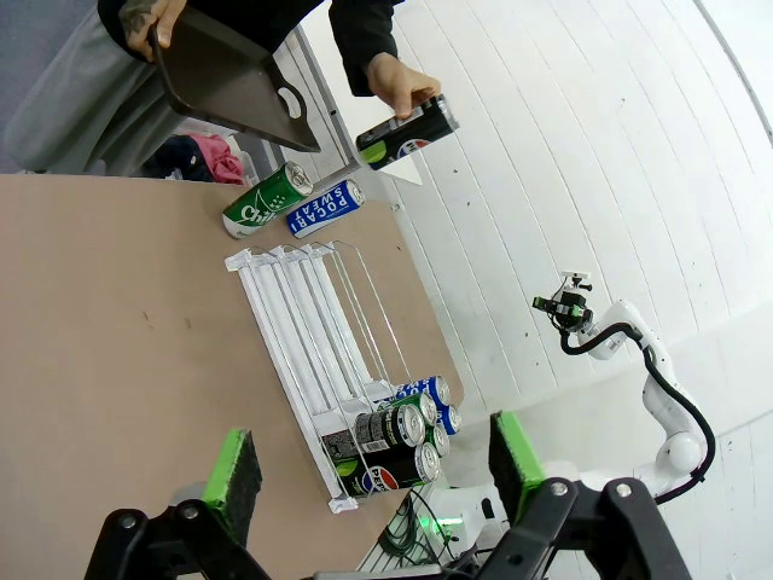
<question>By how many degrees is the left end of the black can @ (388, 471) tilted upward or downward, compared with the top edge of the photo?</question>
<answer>12 deg down</answer>
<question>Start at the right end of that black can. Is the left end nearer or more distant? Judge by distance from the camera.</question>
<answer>more distant</answer>
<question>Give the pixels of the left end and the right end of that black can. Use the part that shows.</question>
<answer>(338, 481) and (438, 459)</answer>
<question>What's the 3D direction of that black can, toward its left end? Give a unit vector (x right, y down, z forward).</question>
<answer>x=-0.87, y=0.36, z=0.33</answer>
